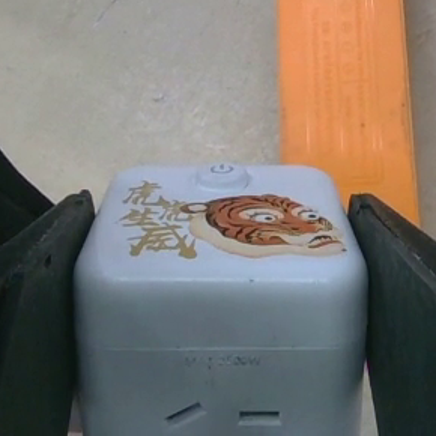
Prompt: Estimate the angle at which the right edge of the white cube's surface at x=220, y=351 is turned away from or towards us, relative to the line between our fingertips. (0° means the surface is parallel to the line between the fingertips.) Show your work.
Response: Normal (right, down, forward): [-0.01, 0.38, -0.92]
Line between the fingertips: [1.00, 0.00, -0.02]
Result: 0 degrees

